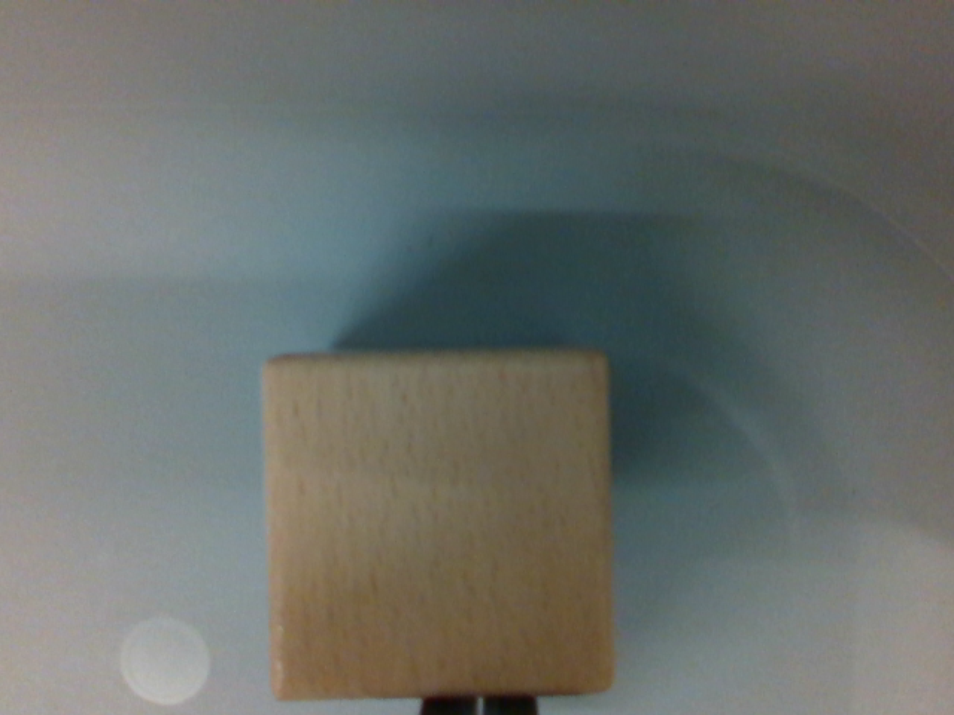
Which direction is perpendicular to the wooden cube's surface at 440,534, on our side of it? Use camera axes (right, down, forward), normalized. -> x=0.00, y=0.00, z=-1.00
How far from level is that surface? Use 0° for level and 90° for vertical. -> 5 degrees
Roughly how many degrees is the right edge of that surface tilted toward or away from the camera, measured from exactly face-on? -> toward by 2 degrees
